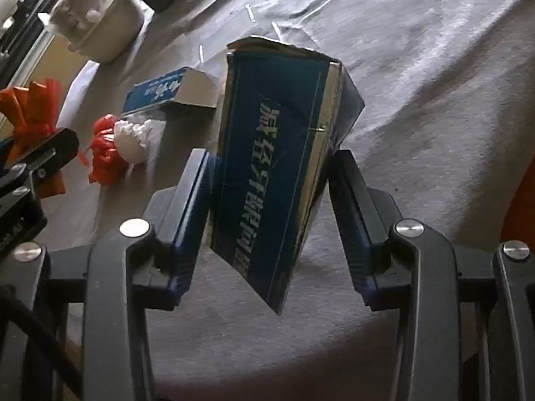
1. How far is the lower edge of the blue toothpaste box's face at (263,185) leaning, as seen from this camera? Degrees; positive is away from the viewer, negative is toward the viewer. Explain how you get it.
Normal (right, down, forward): [-0.57, 0.19, -0.80]
Result: 11
